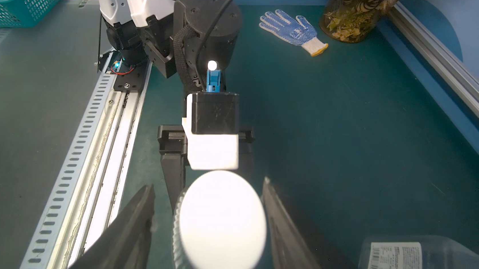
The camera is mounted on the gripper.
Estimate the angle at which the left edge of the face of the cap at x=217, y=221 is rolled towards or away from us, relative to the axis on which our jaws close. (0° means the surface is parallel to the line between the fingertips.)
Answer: Away by 1°
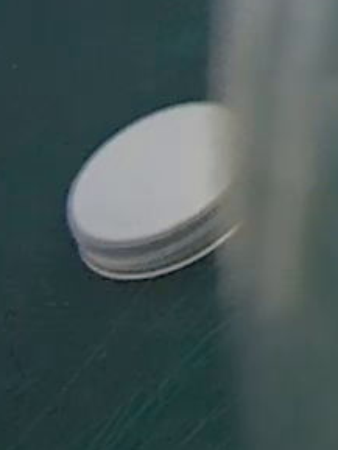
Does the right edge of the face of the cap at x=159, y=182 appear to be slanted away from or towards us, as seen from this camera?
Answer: Towards
